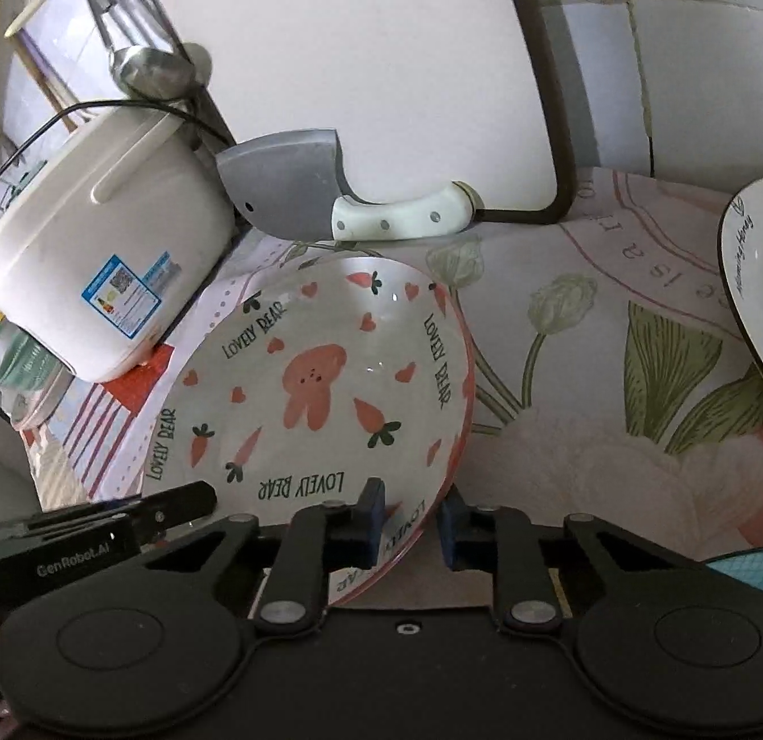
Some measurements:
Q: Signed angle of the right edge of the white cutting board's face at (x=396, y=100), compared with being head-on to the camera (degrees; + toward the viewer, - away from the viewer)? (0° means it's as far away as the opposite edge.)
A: 33
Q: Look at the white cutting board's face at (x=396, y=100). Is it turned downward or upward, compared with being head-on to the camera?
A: Down
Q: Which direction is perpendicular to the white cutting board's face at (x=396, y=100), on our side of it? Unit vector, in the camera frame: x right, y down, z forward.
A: [-0.54, 0.72, -0.45]
